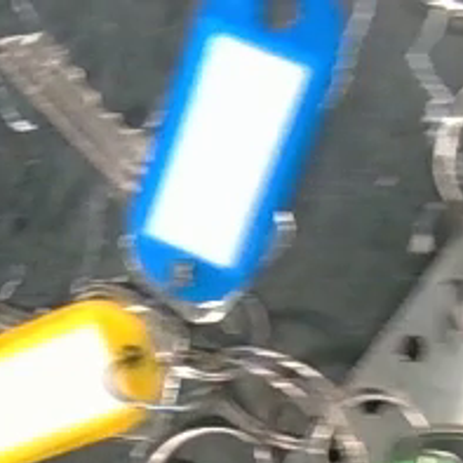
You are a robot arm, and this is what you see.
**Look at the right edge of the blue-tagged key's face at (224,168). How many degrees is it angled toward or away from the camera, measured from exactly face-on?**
toward by 16 deg

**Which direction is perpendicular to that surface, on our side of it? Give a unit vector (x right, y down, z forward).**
[-0.27, 0.01, -0.96]

